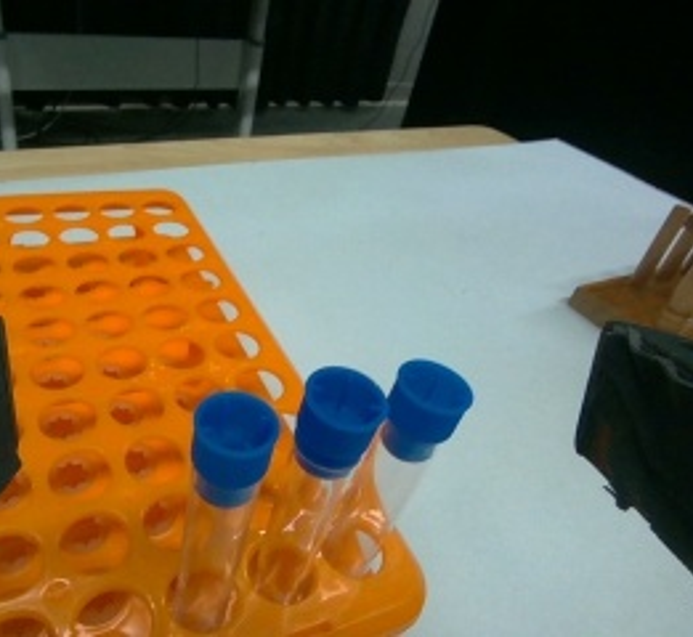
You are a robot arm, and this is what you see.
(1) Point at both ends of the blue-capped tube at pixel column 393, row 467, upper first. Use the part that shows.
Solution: column 444, row 366 and column 341, row 571
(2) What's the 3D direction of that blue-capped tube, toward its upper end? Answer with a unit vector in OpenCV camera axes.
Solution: (0.26, -0.78, -0.57)
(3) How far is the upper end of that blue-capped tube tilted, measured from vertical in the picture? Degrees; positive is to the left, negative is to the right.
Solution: -27
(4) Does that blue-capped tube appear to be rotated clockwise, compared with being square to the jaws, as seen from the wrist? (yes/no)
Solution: Yes.
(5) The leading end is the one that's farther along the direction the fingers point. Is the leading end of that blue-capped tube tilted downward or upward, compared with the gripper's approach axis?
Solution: Down.
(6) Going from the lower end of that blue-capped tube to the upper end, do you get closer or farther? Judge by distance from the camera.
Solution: Closer.
